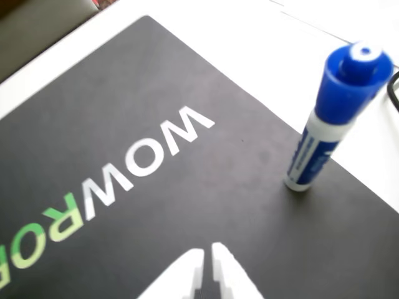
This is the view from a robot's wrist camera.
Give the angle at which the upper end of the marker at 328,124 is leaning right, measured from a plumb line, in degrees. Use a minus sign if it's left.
0
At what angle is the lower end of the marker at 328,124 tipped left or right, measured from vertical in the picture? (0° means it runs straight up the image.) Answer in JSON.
{"direction": "left", "degrees": 29}
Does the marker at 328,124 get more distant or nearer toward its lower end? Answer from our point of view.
more distant
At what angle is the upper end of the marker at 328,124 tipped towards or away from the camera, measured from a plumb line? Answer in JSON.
{"direction": "away", "degrees": 5}
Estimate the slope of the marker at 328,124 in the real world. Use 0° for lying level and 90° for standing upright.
85 degrees
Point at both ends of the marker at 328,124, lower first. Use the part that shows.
291,189 and 371,44
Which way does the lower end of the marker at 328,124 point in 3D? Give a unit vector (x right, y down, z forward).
[0.18, 0.48, 0.86]
